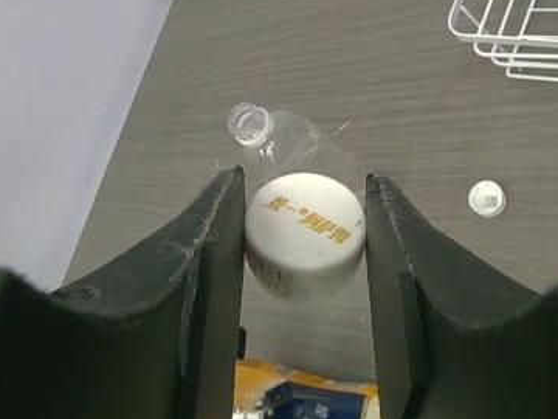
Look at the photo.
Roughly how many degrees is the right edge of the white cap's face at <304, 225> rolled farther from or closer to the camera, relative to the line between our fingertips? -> 3 deg farther.
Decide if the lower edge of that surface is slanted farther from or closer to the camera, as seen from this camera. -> Closer.
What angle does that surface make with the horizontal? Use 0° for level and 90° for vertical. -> 38 deg.
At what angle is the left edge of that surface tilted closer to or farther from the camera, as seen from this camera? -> 2 deg closer.
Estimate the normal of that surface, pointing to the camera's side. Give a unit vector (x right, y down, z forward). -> [0.00, -0.51, -0.86]
